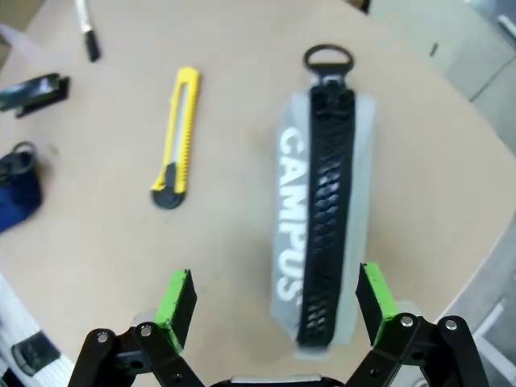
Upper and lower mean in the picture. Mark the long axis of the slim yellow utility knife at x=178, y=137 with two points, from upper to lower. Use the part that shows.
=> x=191, y=67 and x=168, y=209
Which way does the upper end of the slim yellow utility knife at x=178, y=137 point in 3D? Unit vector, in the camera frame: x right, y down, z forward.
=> [0.12, -0.99, 0.02]
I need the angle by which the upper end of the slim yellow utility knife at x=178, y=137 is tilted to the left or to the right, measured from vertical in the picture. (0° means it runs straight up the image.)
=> 9° right
